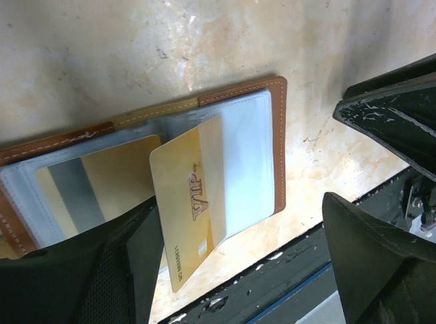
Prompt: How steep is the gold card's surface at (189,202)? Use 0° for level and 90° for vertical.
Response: 29°

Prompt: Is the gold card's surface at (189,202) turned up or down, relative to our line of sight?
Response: down

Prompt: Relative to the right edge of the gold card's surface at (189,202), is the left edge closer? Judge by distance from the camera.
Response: yes

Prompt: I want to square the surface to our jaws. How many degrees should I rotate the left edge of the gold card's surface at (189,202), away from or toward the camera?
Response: turn it 61° away from the camera

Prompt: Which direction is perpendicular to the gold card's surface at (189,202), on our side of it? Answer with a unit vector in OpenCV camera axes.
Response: (0.83, 0.19, -0.53)

